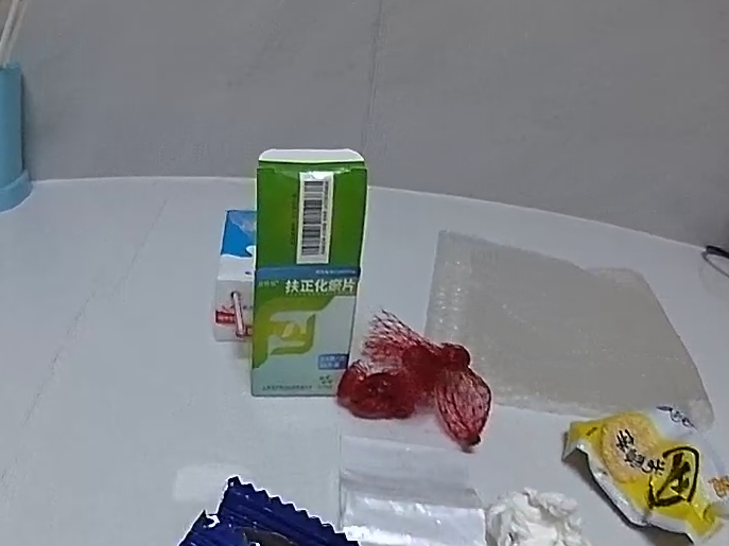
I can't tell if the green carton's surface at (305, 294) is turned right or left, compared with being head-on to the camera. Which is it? Right.
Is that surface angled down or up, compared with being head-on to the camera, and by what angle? Down by 29 degrees.
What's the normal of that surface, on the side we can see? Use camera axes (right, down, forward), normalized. x=0.22, y=0.45, z=-0.87
